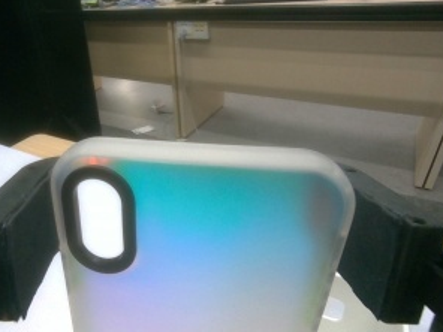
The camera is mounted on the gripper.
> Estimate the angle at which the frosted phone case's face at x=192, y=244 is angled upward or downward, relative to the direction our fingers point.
Down by 3 degrees.
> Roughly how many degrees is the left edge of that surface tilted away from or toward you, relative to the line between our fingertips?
Away by 4 degrees.
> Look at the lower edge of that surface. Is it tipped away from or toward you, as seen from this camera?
Away.
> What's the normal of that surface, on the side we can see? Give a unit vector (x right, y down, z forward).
(0.11, 0.39, -0.91)
